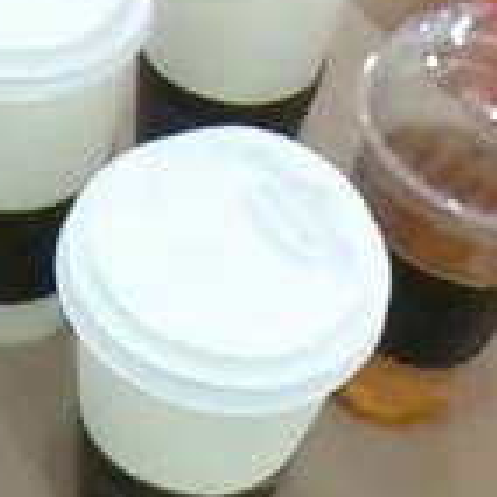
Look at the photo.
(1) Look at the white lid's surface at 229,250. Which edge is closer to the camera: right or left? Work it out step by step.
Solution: Normal (right, down, forward): [0.14, -0.61, -0.78]
Result: the left edge
